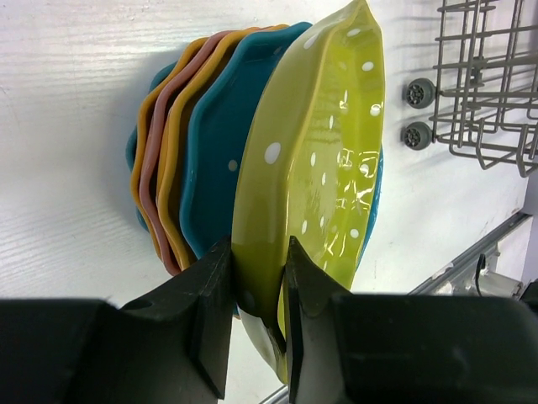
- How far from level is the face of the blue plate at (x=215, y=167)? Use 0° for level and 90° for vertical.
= 6 degrees
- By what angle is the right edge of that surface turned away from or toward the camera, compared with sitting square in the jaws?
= 34 degrees away from the camera
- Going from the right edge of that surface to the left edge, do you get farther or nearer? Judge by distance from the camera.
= nearer
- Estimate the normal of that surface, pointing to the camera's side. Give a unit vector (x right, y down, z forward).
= x=0.55, y=0.16, z=-0.82
